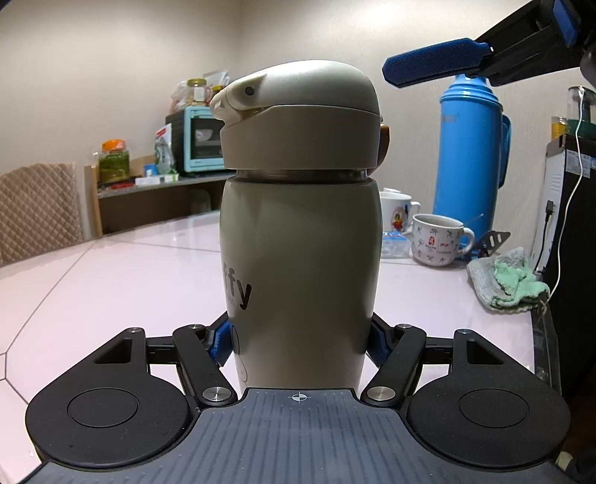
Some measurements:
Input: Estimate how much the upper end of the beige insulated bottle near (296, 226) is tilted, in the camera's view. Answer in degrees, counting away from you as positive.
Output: -18
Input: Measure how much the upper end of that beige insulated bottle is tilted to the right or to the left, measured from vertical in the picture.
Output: 4° to the left
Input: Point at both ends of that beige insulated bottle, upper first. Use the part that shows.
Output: (286, 61) and (307, 391)
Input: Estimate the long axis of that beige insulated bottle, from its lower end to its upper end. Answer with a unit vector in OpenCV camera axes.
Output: (-0.06, -0.96, -0.27)
